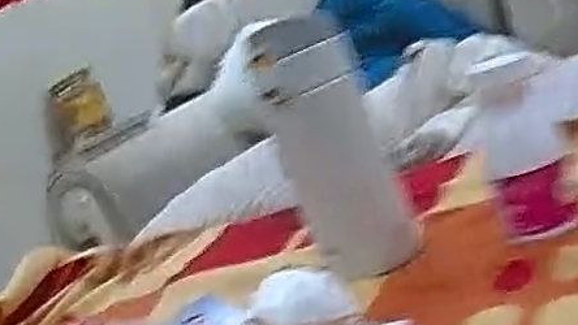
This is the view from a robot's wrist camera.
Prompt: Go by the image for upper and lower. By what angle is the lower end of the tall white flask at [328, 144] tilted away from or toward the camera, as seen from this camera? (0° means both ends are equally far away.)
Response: away from the camera by 9 degrees

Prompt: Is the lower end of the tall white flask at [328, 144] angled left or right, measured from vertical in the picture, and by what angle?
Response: right by 20 degrees

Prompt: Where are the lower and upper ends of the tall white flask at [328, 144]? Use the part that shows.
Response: [378, 277] and [283, 11]

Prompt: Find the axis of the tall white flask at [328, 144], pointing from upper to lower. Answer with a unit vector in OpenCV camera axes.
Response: [0.37, 0.91, 0.16]

